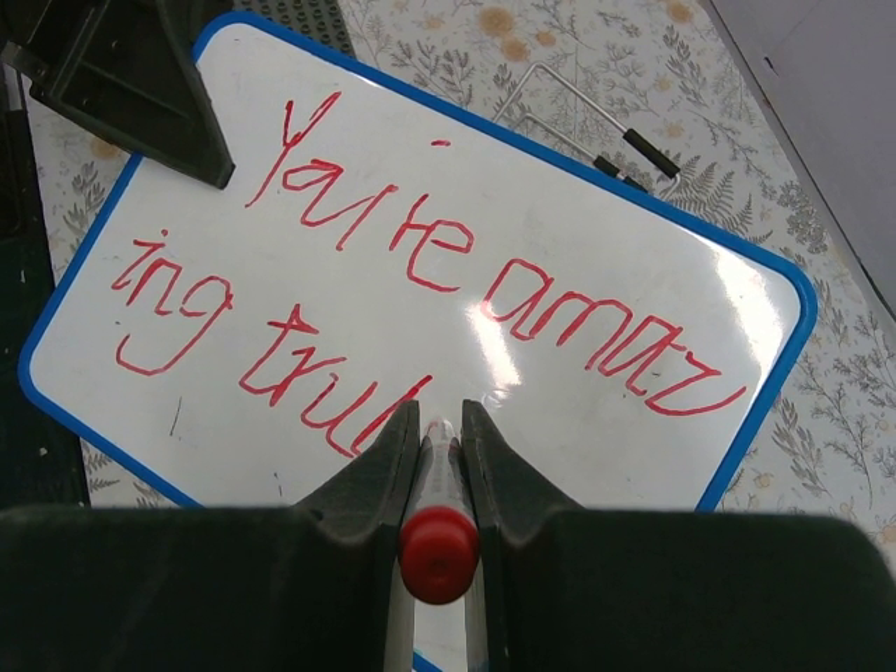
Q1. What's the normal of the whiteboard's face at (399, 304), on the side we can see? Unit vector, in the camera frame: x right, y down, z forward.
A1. x=-0.13, y=-0.10, z=-0.99

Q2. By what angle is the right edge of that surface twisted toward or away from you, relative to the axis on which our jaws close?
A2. Toward me by 7°.

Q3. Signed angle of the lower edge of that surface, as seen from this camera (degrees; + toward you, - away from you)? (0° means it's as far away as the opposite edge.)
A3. 9

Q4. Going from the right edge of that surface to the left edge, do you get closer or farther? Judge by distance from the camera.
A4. Farther.

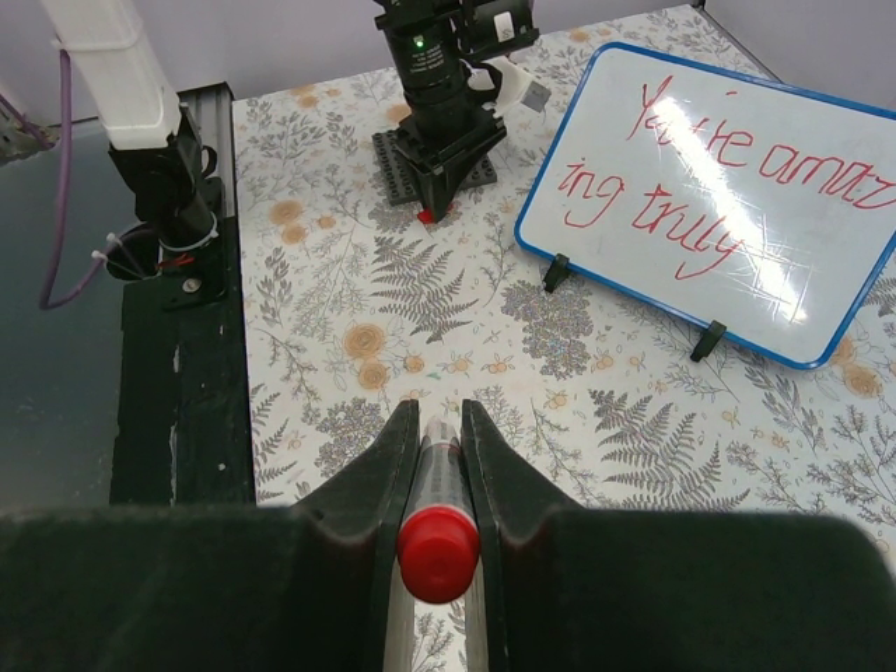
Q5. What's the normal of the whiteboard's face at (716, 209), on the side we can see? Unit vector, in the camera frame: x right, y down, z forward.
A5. x=-0.43, y=-0.02, z=-0.90

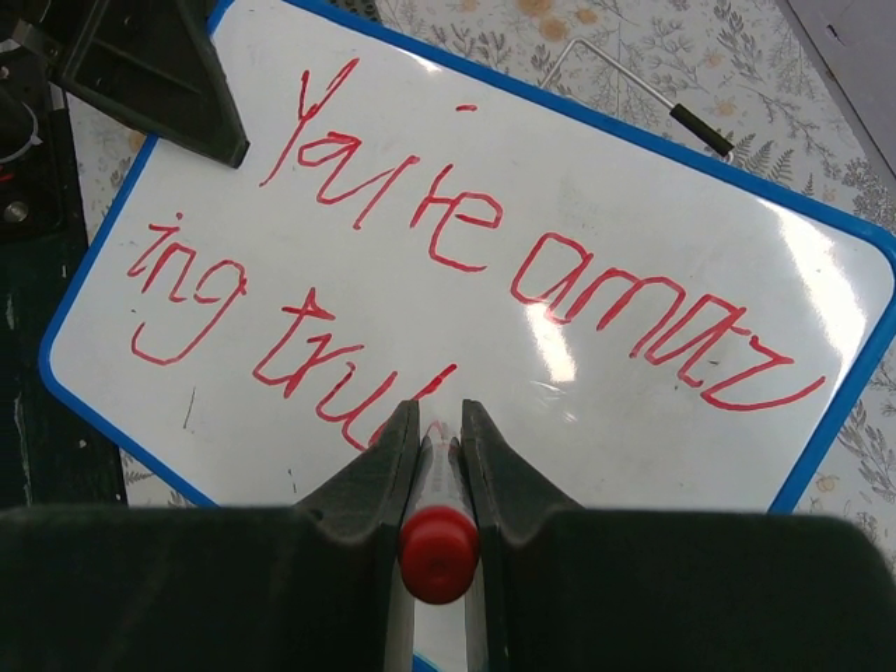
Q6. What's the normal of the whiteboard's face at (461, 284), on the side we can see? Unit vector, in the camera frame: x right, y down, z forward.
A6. x=-0.24, y=-0.10, z=-0.97

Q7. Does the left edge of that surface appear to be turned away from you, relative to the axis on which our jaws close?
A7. Yes.

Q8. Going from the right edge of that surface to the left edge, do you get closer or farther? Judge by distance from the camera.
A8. Farther.

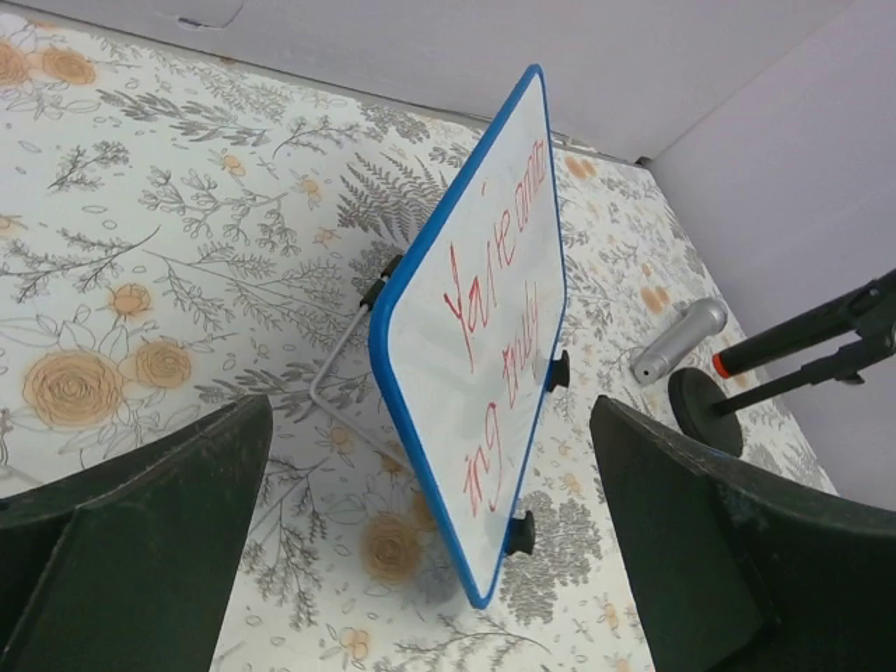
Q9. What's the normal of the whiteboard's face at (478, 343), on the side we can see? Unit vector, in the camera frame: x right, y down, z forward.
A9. x=0.93, y=0.03, z=-0.37

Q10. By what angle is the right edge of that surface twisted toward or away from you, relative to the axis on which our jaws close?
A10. Away from me by 67°.

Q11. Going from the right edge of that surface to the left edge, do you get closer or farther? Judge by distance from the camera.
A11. Closer.

